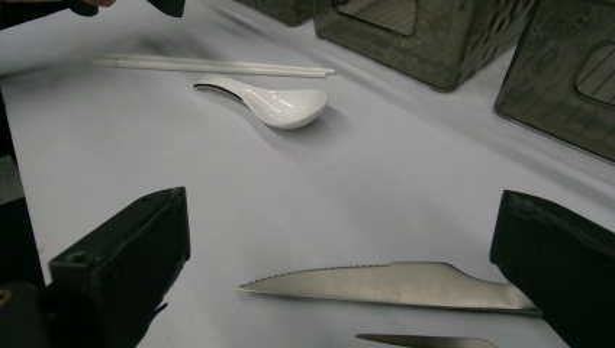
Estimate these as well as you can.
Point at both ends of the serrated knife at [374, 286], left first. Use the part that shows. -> [240, 282] and [532, 289]
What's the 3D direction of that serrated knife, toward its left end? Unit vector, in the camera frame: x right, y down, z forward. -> [-0.99, 0.03, 0.15]
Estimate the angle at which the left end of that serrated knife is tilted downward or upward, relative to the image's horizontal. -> 1° upward
